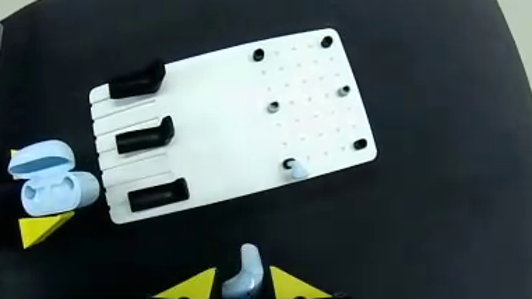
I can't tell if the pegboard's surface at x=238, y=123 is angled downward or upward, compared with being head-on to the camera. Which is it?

Upward.

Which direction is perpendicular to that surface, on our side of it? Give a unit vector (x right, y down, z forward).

(0.07, -0.13, -0.99)

